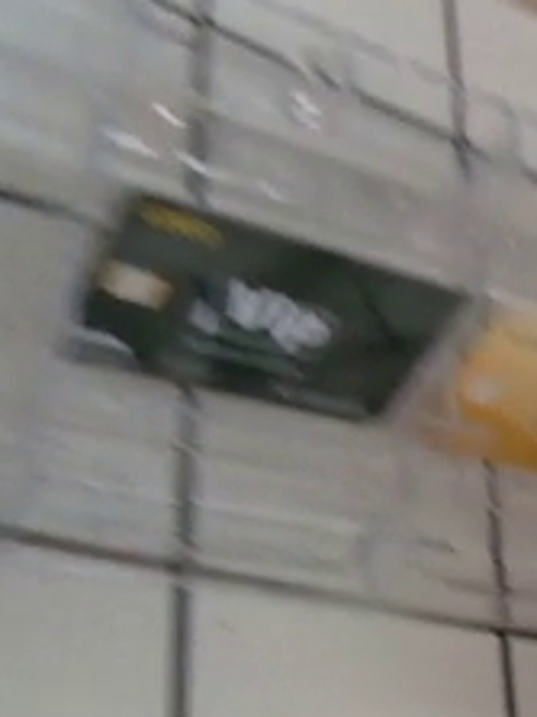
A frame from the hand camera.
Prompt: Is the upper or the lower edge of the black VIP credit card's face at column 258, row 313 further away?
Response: lower

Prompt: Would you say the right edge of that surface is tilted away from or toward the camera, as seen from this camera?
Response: away

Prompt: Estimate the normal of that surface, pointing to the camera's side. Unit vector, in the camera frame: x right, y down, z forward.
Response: [0.14, 0.70, -0.70]

